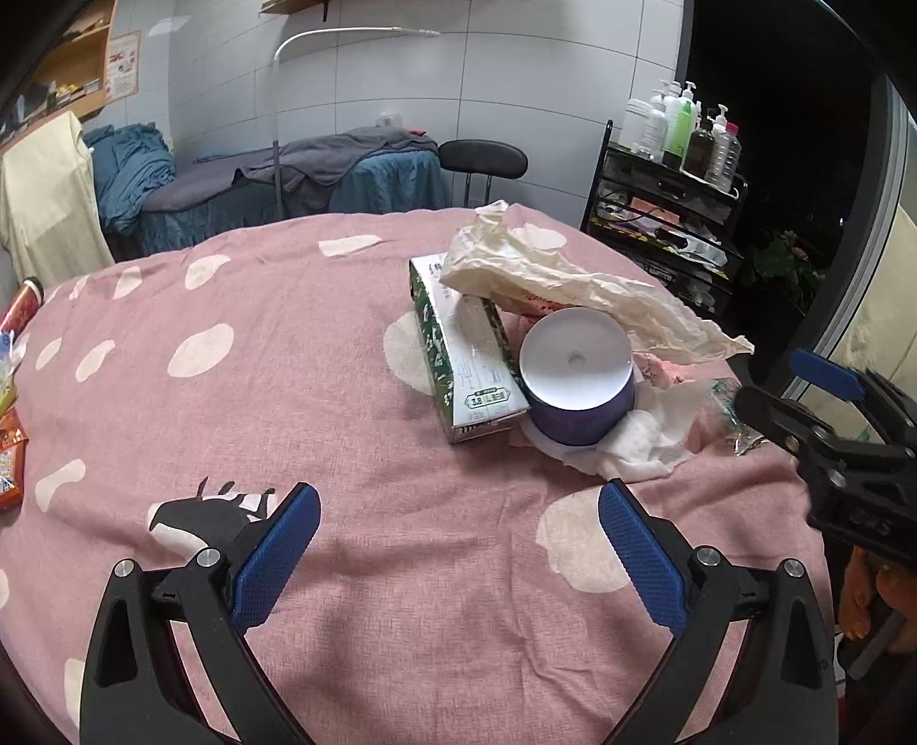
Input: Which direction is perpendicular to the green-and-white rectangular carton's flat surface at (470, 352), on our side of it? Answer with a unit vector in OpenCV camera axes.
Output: x=0.02, y=-0.40, z=-0.92
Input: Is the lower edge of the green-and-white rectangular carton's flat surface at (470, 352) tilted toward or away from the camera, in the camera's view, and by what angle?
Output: 27 degrees toward
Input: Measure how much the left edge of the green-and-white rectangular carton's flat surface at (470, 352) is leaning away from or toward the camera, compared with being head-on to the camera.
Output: 3 degrees toward
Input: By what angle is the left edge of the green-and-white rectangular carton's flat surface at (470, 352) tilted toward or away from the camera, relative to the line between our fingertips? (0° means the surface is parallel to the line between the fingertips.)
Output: 0 degrees
